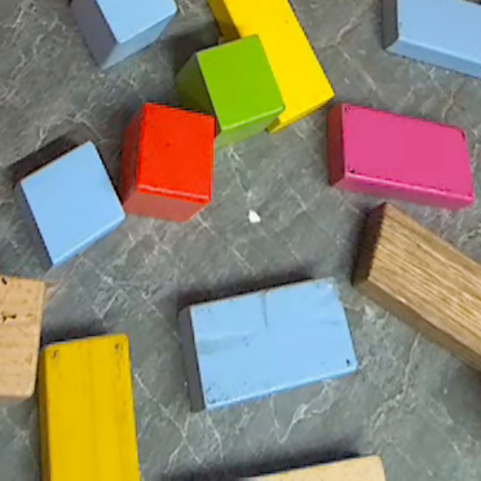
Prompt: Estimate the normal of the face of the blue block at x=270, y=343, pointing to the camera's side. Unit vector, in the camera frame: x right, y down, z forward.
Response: [0.35, -0.18, -0.92]

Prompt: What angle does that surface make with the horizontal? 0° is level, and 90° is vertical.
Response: 1°

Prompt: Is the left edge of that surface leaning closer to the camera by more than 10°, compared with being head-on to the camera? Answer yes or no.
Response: yes

